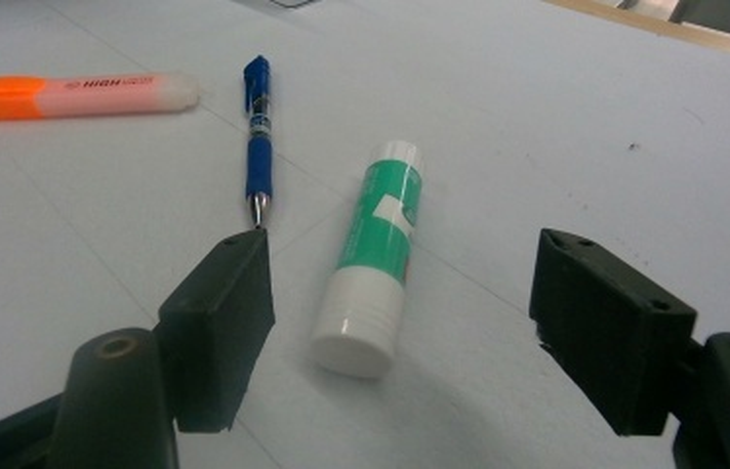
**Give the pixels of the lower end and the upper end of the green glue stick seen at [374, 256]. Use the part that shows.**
[346, 374] and [401, 141]

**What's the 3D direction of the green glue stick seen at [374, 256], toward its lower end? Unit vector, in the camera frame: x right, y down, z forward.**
[-0.19, 0.73, -0.66]

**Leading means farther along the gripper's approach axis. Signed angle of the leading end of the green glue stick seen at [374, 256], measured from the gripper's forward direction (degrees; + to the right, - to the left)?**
13

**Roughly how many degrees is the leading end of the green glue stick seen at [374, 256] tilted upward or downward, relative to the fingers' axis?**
Up by 31°.

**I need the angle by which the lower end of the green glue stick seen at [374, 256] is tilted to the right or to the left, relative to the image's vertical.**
Left by 13°.

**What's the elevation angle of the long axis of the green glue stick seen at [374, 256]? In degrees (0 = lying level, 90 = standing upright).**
0°.

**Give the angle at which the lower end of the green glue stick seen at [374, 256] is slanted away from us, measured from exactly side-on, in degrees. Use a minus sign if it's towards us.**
-42

